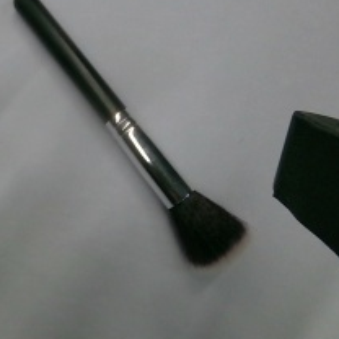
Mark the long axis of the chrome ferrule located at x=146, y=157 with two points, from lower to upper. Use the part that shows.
x=181, y=201 and x=113, y=115
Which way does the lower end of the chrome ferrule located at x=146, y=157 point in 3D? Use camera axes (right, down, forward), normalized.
(0.61, 0.79, -0.03)
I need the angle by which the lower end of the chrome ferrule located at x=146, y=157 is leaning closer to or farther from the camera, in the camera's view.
6° closer
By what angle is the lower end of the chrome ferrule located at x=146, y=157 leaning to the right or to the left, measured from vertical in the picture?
38° right
